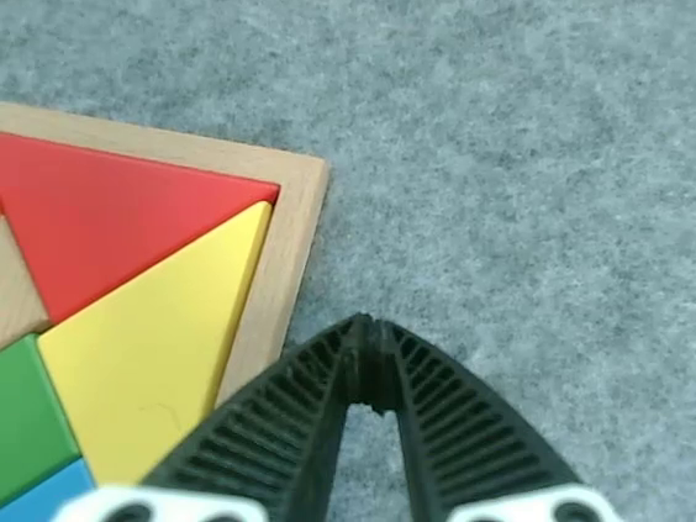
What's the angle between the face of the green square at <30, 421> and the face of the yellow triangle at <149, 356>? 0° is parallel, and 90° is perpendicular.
3°
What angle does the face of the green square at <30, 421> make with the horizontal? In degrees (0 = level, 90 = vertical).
3°
